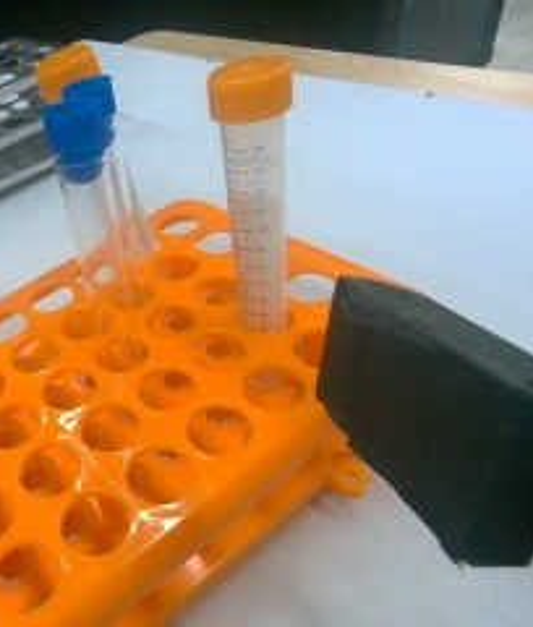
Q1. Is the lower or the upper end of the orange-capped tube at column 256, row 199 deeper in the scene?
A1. lower

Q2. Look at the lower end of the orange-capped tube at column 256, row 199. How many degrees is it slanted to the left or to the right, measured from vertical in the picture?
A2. right by 3 degrees

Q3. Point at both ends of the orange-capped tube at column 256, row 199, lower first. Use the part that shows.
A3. column 262, row 330 and column 249, row 58

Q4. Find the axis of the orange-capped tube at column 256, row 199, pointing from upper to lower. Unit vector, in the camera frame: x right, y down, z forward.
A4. [0.03, 0.76, 0.65]

